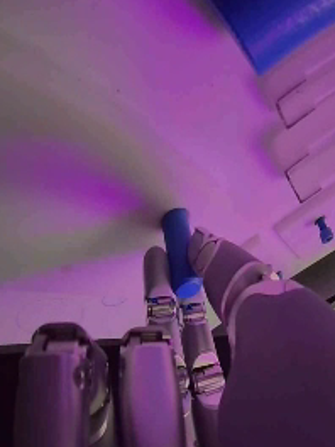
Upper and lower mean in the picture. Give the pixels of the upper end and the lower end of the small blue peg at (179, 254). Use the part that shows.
(173, 209) and (184, 299)
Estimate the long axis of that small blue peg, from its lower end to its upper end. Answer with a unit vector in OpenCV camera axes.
(-0.11, -0.84, 0.53)
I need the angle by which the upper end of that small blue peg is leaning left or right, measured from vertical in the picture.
7 degrees left
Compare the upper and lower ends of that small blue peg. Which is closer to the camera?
lower
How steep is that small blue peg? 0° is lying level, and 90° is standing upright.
81 degrees
